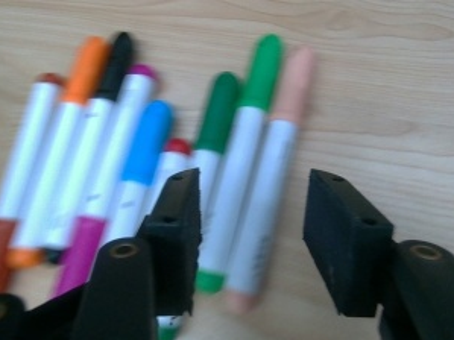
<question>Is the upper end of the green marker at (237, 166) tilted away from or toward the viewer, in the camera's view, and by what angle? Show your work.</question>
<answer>Ends: upper (274, 35); lower (202, 291)
Axis, lower to upper (right, down, forward): x=0.26, y=-0.93, z=0.26
Result: 19 degrees away from the viewer</answer>
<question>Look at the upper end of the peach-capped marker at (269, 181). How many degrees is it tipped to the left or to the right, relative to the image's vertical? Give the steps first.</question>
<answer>Ends: upper (304, 46); lower (234, 311)
Result: 15 degrees to the right</answer>
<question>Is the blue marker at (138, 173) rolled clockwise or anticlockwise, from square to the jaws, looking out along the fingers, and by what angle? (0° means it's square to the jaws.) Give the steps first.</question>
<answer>Ends: upper (161, 101); lower (115, 246)
Axis, lower to upper (right, down, forward): x=0.23, y=-0.93, z=0.29
Fingers: x=-0.02, y=-0.27, z=0.96
Result: 16 degrees clockwise</answer>
